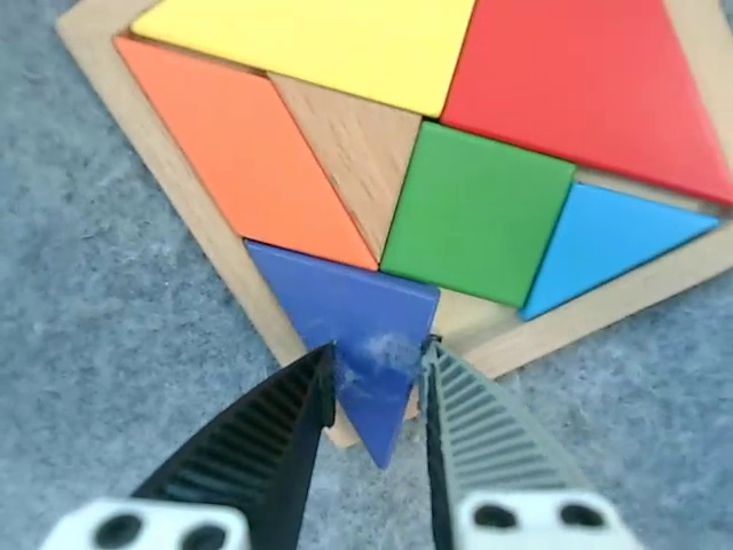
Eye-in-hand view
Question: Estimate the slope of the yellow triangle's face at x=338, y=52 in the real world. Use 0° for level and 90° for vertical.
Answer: 1°

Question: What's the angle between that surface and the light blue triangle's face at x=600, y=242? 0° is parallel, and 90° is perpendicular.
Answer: 1°

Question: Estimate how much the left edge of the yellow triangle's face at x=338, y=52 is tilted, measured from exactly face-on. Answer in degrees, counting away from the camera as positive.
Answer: 6

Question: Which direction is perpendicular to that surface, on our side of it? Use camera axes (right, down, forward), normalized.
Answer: [-0.06, 0.30, -0.95]

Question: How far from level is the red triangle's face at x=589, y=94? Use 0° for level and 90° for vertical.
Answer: 1°

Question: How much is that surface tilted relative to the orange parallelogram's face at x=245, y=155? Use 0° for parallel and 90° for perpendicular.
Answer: 1°

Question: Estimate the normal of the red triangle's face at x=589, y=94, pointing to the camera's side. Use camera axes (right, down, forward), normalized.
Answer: [-0.04, 0.28, -0.96]

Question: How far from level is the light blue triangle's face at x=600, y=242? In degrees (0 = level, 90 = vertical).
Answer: 1°

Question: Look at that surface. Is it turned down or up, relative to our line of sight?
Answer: Down

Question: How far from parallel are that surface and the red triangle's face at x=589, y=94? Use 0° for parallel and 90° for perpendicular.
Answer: 1°

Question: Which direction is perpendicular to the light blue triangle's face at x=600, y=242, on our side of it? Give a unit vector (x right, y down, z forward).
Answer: [-0.05, 0.30, -0.95]

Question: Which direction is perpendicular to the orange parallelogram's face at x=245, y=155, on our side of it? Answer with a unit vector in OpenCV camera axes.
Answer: [-0.05, 0.30, -0.95]

